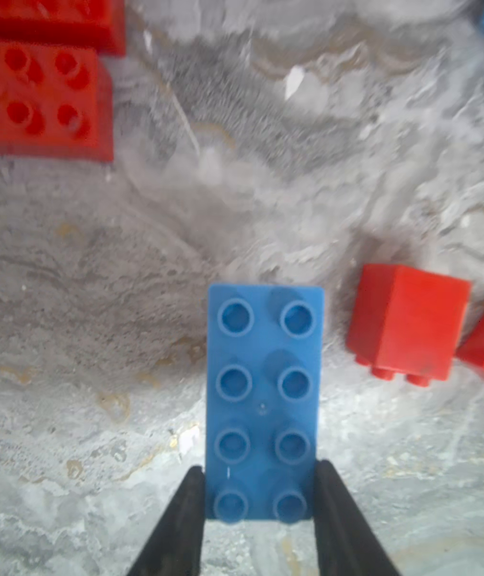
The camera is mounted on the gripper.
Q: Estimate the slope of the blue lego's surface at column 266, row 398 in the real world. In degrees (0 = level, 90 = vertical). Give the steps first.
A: Normal (right, down, forward): x=-0.06, y=0.03, z=-1.00
Up: x=0.06, y=0.09, z=-0.99
Result: 7°.
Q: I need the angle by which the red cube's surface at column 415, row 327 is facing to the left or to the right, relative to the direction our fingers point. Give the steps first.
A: Normal (right, down, forward): x=0.03, y=0.09, z=-1.00
Fingers: x=0.04, y=-0.42, z=0.90
Result: 4° right.
